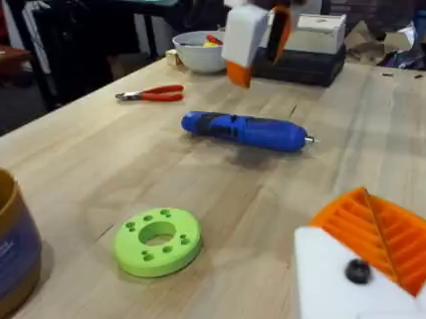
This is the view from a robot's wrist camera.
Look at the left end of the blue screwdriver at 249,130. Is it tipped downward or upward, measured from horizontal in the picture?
Up.
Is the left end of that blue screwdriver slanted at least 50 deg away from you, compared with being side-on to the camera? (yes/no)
No.
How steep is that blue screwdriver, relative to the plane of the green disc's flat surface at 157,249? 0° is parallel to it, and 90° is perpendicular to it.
2 deg.
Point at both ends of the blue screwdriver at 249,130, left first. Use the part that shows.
182,118 and 314,142
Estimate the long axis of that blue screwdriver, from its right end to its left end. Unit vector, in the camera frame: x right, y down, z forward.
x=-0.85, y=-0.18, z=0.49
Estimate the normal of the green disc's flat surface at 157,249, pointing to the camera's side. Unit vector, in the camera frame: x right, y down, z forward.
x=-0.09, y=-0.84, z=-0.53
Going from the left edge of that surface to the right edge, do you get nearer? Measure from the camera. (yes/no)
Yes.
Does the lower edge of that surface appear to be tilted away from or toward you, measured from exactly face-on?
Toward.
